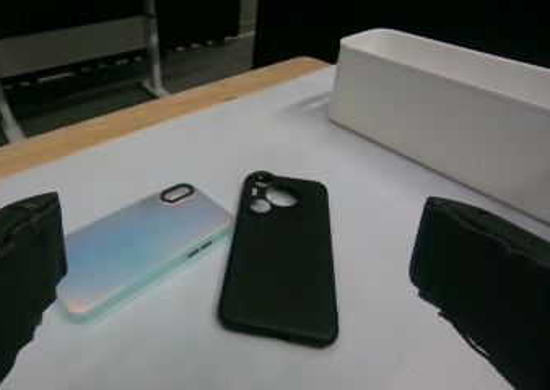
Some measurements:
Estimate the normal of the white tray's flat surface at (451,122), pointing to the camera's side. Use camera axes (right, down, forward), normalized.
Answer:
(-0.68, 0.44, -0.58)
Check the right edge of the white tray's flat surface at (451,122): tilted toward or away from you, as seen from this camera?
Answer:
toward me
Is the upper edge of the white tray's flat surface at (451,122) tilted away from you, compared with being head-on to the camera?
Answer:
no
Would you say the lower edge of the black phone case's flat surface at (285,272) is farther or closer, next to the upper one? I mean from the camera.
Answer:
closer
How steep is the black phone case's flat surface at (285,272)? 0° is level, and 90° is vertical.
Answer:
1 degree
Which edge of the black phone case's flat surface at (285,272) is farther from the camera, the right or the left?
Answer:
the right edge
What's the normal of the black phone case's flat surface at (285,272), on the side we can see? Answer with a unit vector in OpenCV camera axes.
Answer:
(0.15, -0.75, -0.64)
